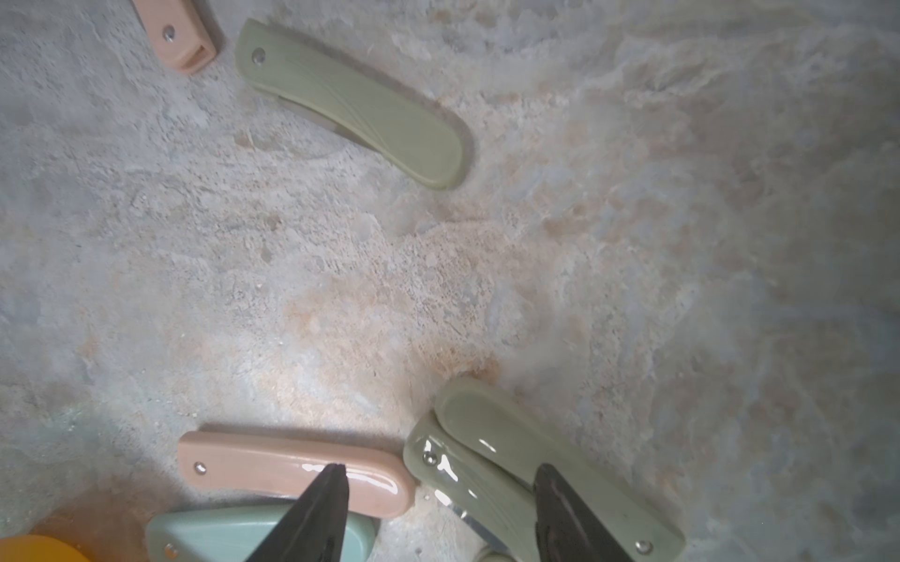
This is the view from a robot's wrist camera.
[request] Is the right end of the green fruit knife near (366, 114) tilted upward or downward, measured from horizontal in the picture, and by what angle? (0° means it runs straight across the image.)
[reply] 29 deg down
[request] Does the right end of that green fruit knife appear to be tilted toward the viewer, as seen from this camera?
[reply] yes
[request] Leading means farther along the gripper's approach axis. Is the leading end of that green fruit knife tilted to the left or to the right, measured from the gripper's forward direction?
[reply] left
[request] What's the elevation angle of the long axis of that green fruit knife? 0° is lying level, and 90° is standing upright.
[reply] 2 deg
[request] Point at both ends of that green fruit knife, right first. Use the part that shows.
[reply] (465, 169) and (236, 43)
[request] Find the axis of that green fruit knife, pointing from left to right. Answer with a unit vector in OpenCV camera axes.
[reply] [0.87, 0.49, -0.10]
